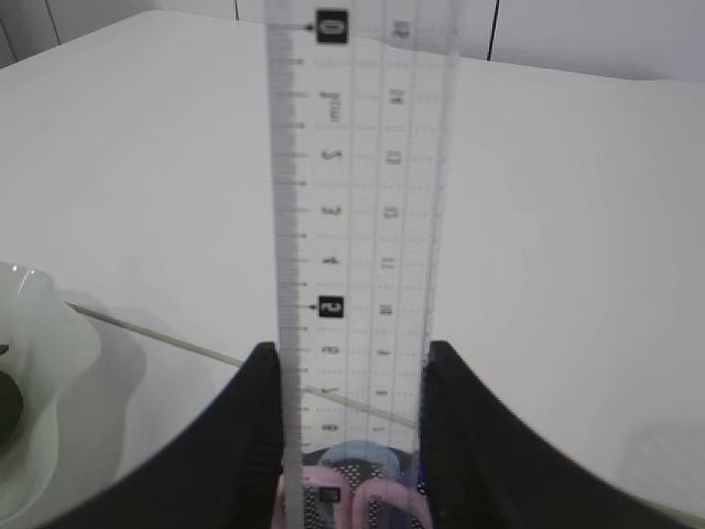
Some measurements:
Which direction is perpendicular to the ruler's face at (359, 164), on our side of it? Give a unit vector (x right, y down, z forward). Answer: (-0.03, 0.39, -0.92)
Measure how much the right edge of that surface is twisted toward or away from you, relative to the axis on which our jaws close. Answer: 3° toward me
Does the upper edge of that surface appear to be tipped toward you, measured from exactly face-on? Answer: yes
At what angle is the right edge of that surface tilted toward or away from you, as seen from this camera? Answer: 1° toward me
